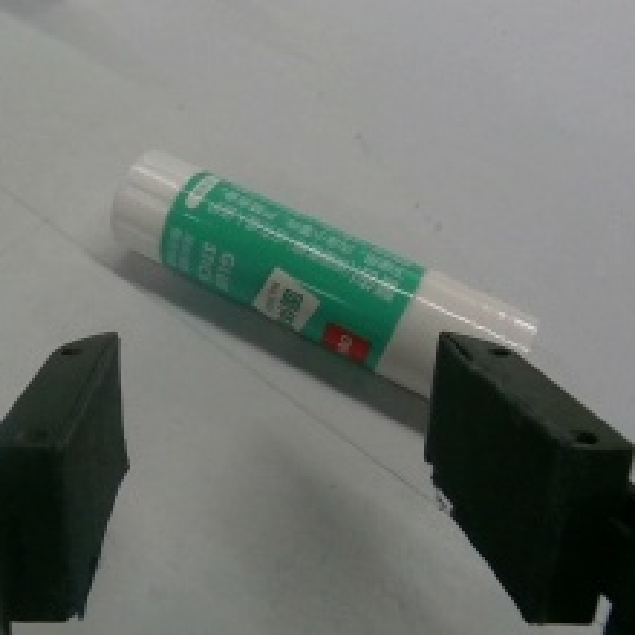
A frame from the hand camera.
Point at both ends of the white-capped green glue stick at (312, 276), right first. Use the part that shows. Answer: (516, 369) and (119, 188)
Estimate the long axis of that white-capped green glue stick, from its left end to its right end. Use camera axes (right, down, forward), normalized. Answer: [0.90, 0.43, -0.11]
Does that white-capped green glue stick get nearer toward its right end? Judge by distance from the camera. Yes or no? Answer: Yes
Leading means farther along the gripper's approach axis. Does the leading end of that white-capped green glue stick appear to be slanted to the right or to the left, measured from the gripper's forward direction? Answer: Left
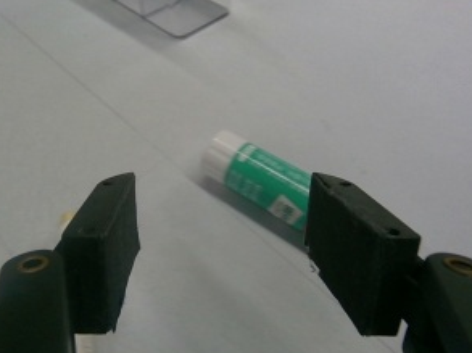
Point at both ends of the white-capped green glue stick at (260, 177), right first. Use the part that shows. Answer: (316, 208) and (207, 148)
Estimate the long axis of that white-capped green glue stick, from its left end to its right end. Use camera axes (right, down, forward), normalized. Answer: [0.83, 0.48, -0.27]
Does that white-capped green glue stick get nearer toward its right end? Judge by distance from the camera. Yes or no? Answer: Yes
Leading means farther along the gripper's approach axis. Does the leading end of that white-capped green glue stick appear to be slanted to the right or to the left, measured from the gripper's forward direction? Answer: Left
